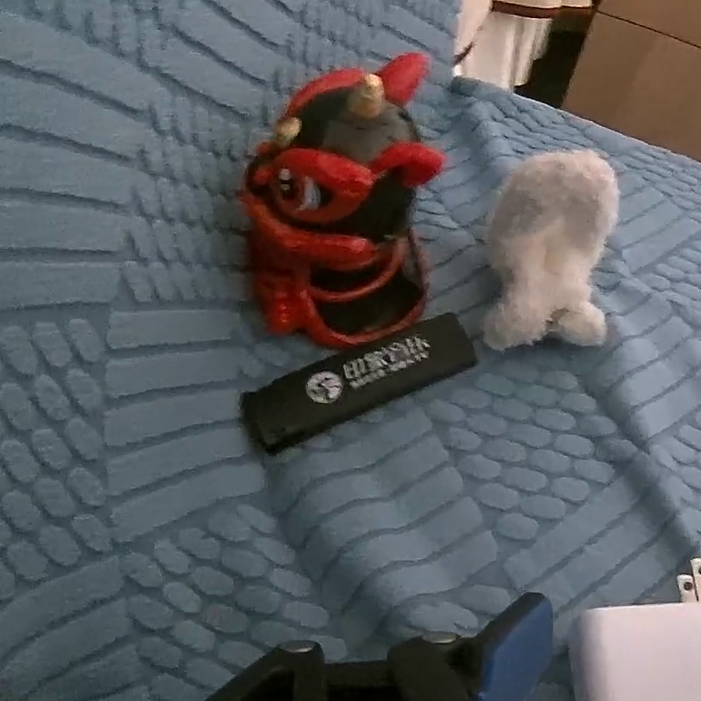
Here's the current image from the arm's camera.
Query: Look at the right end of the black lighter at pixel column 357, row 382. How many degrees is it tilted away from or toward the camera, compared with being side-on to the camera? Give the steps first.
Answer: Ends: right column 470, row 335; left column 247, row 432
Axis, left to right (right, down, forward): (0.92, -0.34, 0.20)
Result: away by 12 degrees
